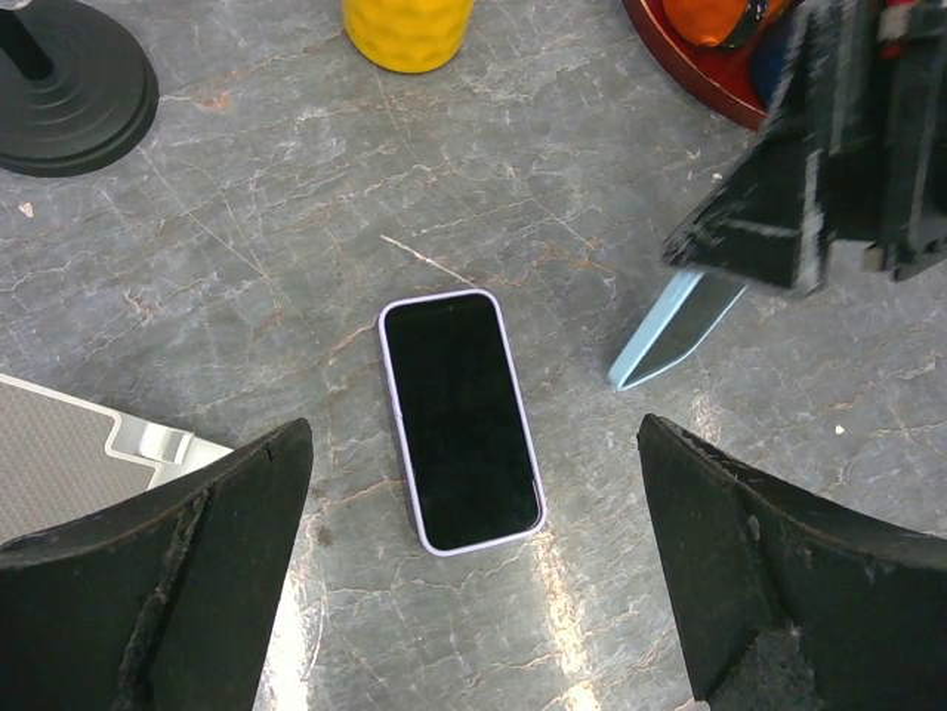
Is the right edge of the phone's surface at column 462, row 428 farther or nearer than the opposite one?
Farther.

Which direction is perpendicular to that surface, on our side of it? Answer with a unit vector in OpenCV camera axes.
x=0.18, y=-0.22, z=-0.96

